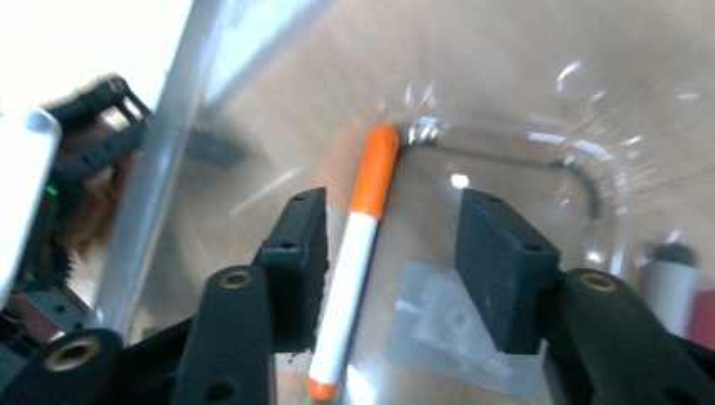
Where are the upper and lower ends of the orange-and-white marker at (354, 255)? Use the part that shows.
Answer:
(386, 125) and (319, 400)
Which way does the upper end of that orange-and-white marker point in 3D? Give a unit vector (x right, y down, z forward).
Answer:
x=0.24, y=-0.97, z=0.09
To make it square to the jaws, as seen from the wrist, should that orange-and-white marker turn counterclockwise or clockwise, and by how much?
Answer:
Turn it counterclockwise by 15 degrees.
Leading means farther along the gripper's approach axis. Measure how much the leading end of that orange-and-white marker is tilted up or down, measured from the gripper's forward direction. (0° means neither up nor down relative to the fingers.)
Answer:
Up by 67 degrees.
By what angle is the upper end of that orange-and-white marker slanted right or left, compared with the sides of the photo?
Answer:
Right by 14 degrees.
